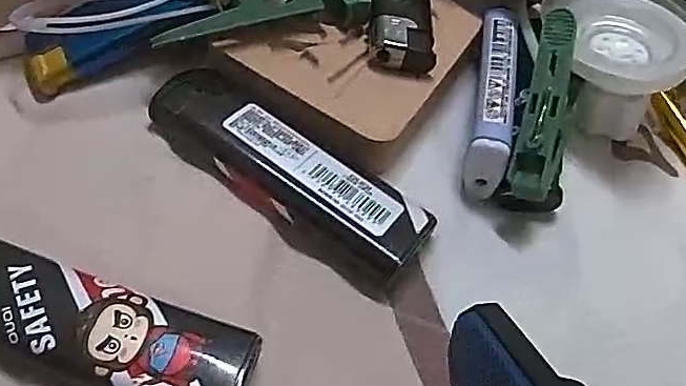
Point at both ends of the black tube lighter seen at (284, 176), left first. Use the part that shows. (158, 87) and (409, 264)
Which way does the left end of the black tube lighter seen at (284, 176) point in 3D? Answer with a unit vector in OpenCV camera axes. [-0.81, -0.56, 0.19]
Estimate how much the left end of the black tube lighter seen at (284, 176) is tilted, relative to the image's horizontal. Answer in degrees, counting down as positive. -35
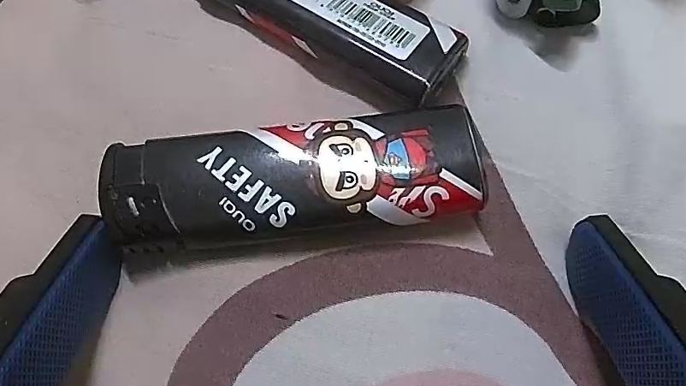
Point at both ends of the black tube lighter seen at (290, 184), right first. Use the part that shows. (479, 148) and (100, 210)
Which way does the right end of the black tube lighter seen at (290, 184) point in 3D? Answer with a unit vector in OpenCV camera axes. [0.98, -0.18, 0.03]
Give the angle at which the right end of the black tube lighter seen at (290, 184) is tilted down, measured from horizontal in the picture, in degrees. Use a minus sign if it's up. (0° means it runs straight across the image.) -9
